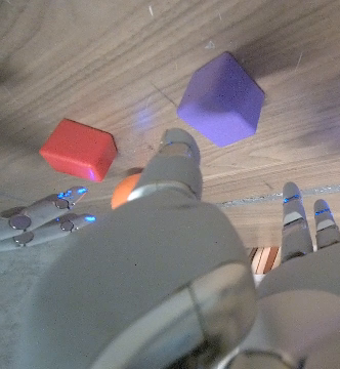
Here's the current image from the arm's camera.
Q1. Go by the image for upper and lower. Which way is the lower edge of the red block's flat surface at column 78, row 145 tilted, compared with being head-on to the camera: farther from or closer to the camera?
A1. closer

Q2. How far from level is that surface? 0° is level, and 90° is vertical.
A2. 89 deg

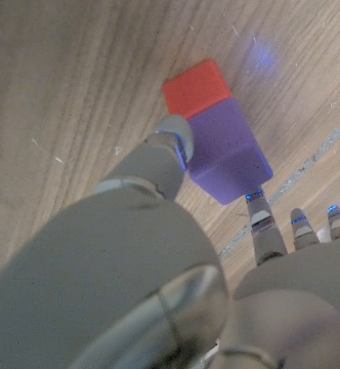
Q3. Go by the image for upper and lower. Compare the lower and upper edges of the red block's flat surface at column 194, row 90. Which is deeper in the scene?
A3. upper

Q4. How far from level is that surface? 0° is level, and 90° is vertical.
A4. 88 deg

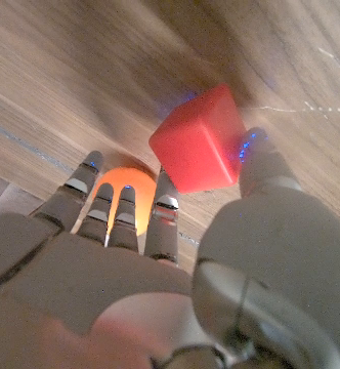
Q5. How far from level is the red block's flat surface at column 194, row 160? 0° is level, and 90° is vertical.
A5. 14 deg

